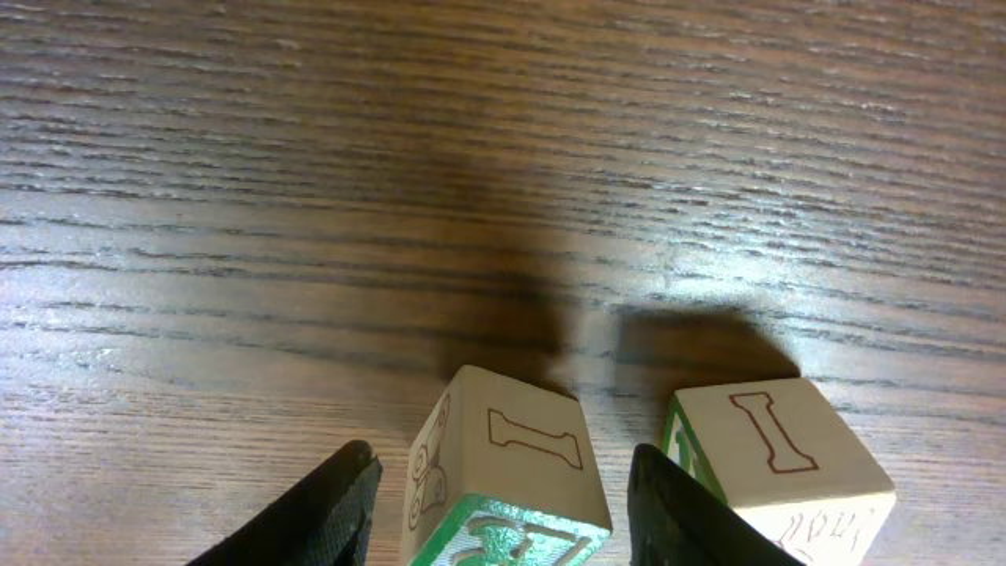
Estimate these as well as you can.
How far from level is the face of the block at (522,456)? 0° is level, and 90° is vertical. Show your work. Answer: Normal (right, down, forward): [0.41, -0.80, -0.43]
Up: [0.07, 0.53, -0.85]
Result: 88°
